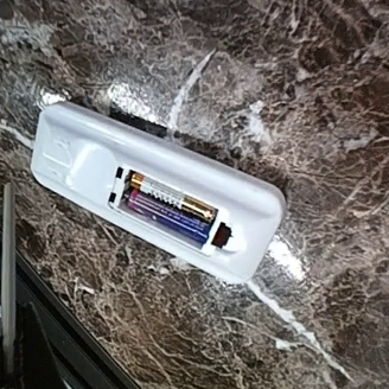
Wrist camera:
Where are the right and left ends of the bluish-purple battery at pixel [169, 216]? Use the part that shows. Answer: [209, 236] and [128, 197]
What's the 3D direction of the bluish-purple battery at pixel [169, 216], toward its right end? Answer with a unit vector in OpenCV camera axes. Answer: (0.89, 0.39, -0.22)
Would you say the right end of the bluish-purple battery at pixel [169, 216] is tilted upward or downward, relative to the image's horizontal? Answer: Down
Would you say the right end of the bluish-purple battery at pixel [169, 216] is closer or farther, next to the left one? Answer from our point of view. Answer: Closer
